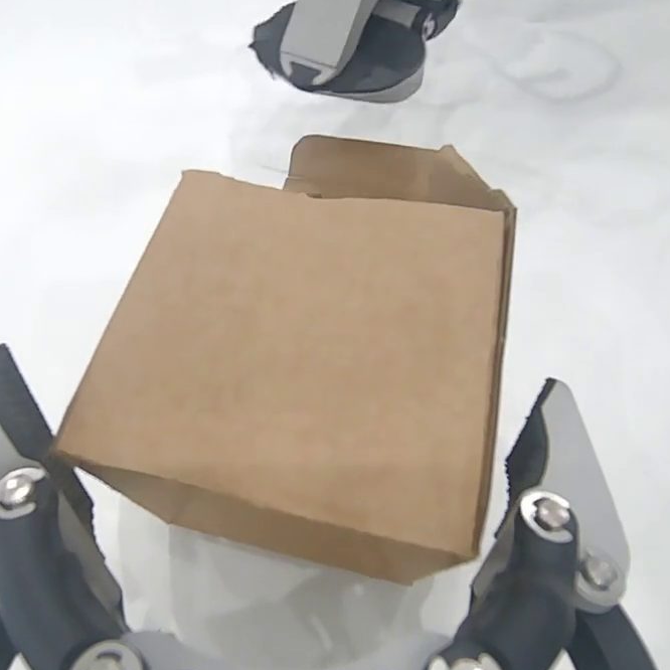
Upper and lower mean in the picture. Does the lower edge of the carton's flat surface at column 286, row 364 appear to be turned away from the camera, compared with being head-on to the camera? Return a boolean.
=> False
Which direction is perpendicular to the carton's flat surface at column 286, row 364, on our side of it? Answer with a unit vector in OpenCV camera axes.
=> (0.02, -0.52, -0.86)
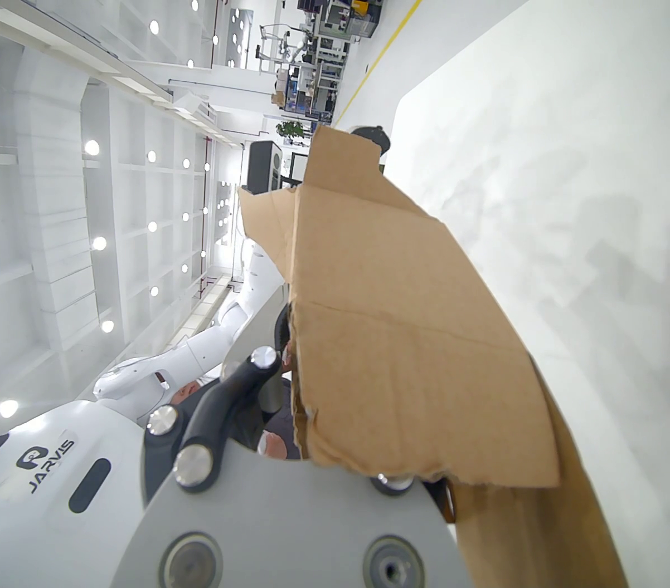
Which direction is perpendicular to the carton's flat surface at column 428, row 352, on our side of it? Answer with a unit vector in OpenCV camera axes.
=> (0.26, -0.60, -0.75)
